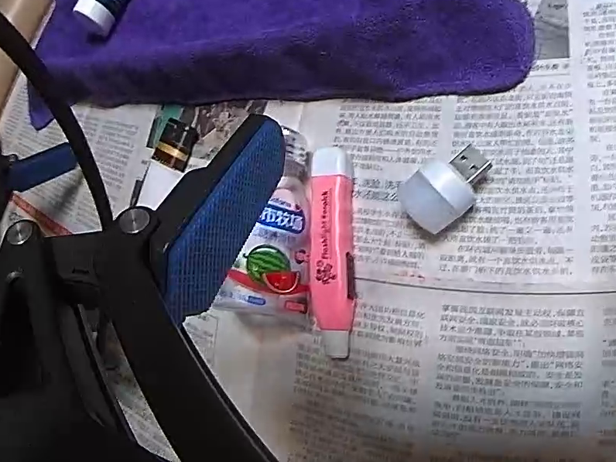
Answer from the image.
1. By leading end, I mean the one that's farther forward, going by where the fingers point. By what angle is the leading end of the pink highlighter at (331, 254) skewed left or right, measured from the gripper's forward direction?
left by 8°
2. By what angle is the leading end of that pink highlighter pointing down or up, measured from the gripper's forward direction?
up by 36°
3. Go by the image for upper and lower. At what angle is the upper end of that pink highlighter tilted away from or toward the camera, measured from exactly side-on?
away by 8°
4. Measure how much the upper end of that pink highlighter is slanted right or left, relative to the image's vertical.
left by 2°
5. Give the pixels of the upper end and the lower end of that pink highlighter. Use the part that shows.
(331, 148) and (337, 359)
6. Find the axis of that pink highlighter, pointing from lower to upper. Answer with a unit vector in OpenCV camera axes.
[0.04, -0.98, 0.17]
